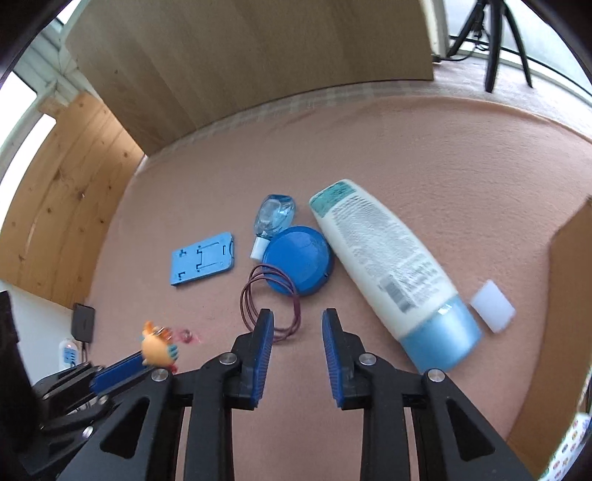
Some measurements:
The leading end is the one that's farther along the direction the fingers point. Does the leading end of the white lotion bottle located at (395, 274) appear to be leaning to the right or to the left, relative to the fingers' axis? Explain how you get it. Ends: upper (325, 185); lower (454, 367)
Axis, lower to upper (right, down, forward): (-0.40, -0.71, 0.59)
Fingers: (0.00, -0.19, 0.98)
Result: To the left
